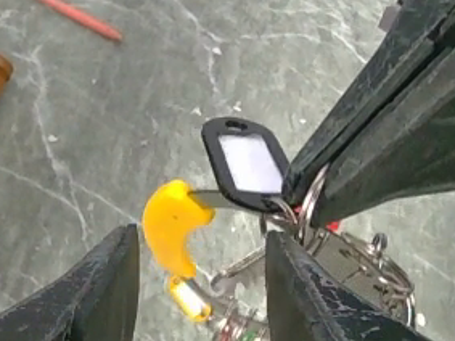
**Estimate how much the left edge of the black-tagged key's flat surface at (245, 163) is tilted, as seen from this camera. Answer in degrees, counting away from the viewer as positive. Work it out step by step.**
Normal (right, down, forward): (0.01, -0.68, -0.73)
Result: -3

